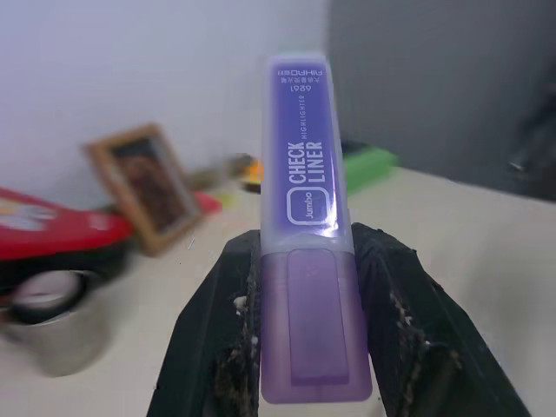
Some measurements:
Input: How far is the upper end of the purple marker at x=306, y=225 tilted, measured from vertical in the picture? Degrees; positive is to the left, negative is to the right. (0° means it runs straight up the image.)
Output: 2
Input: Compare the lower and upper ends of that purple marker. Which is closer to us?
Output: Lower.
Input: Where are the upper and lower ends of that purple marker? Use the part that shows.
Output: x=299, y=56 and x=313, y=402
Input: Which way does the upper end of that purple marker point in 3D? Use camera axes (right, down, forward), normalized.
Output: [0.01, -0.85, 0.53]
